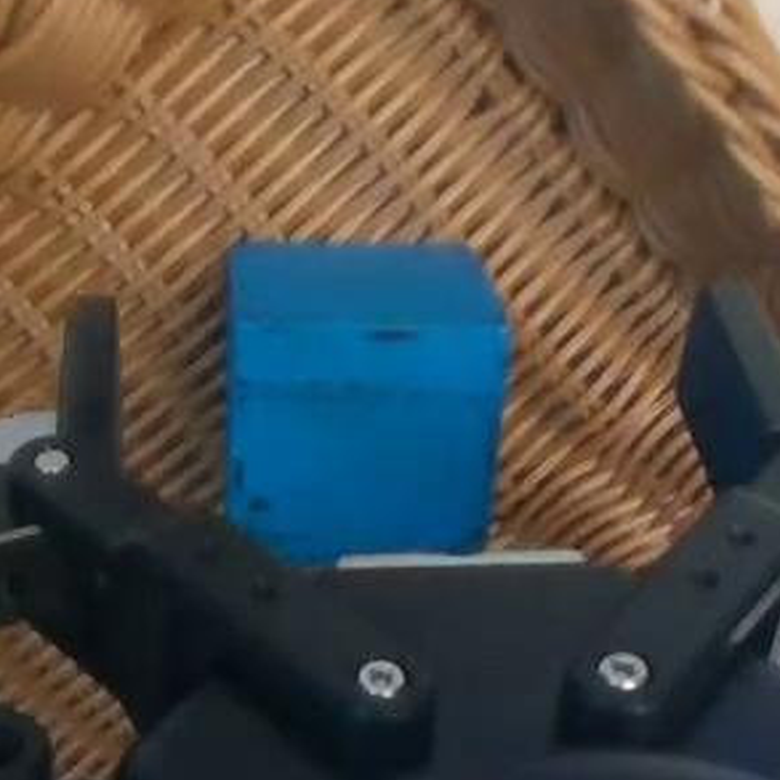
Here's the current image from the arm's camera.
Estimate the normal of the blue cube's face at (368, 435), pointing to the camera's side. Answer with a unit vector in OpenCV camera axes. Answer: [0.05, 0.36, -0.93]
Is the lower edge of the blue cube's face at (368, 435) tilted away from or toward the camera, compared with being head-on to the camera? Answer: away
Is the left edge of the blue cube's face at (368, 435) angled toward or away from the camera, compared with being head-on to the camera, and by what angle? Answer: 2 degrees toward
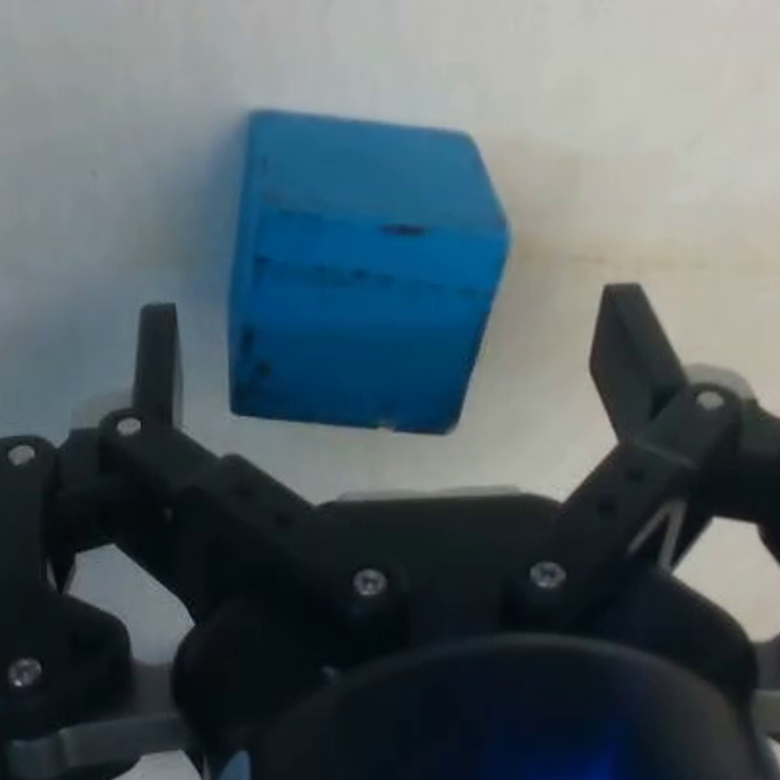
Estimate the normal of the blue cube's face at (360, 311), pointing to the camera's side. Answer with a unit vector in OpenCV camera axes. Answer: [0.09, 0.53, -0.84]
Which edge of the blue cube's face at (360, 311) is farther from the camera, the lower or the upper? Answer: lower
